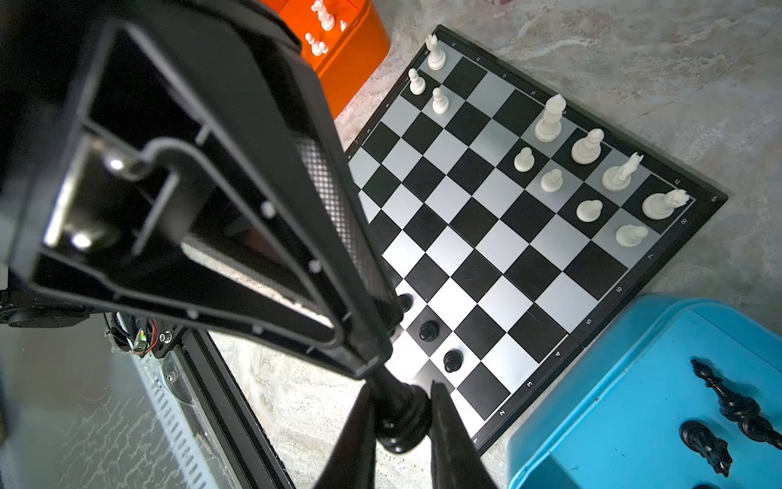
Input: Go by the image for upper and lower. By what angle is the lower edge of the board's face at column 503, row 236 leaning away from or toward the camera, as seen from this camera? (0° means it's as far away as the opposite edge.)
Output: toward the camera by 8°
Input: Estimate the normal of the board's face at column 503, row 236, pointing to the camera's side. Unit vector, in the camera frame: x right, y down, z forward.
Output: (-0.36, -0.12, -0.93)
